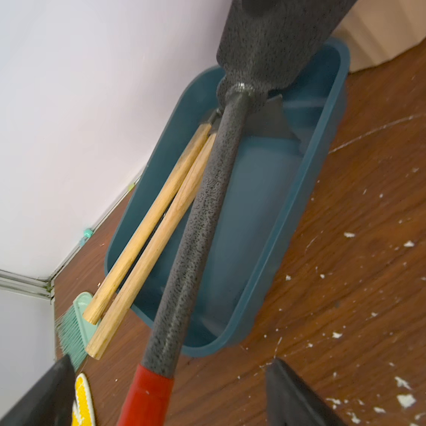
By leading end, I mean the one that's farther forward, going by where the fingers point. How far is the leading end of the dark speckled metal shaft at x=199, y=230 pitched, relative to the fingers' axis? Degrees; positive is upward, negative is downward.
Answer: 42
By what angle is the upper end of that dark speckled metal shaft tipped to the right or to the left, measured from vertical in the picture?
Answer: Right by 17°.
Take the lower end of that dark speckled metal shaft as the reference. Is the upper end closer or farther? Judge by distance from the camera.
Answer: Farther.
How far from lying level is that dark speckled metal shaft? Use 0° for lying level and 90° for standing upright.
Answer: 6°.
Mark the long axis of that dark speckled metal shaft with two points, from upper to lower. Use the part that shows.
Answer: x=241, y=89 and x=156, y=373
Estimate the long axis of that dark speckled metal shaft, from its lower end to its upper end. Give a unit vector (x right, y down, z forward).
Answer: [0.26, -0.87, 0.42]
